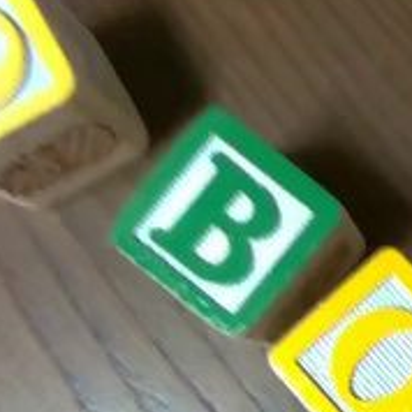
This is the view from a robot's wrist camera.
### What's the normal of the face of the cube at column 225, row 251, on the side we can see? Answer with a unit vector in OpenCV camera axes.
(-0.33, -0.24, -0.91)

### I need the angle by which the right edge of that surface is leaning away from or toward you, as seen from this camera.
18° toward me.

